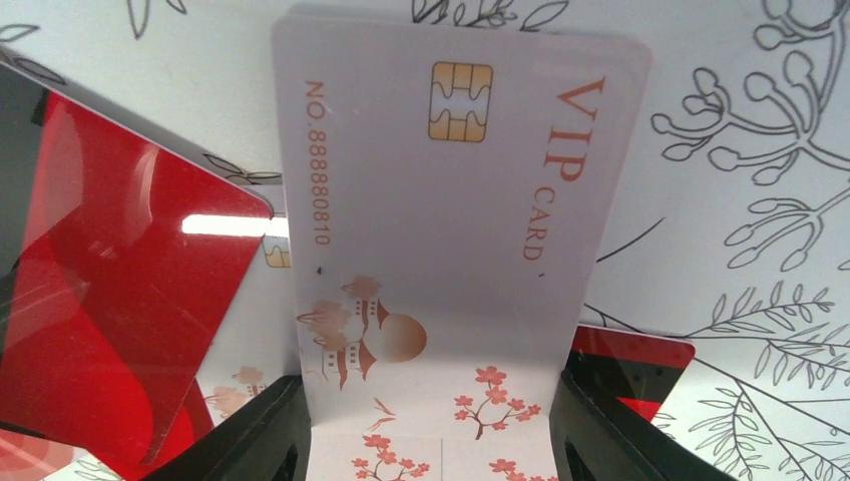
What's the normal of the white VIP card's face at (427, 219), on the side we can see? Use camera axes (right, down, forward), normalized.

(-0.01, 0.48, -0.88)

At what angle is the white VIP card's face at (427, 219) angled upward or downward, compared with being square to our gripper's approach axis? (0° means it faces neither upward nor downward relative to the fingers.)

4° downward

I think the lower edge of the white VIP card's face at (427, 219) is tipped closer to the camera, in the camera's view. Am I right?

Nope

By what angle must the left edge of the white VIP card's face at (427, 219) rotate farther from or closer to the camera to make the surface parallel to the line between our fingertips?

Turn it 1° farther from the camera

